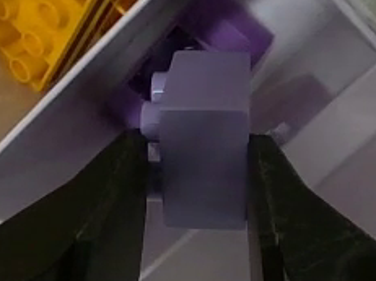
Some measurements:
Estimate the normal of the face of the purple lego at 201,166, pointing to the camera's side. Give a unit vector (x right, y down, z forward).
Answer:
(-0.06, 0.48, -0.88)
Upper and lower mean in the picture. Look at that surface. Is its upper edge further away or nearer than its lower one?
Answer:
nearer
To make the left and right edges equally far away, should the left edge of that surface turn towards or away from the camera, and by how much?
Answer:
turn it towards the camera by 3°
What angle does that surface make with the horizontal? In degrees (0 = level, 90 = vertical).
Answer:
11°
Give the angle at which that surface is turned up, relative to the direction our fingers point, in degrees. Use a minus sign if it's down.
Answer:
28
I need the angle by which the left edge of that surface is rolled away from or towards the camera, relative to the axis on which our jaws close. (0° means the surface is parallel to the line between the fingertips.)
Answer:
0°
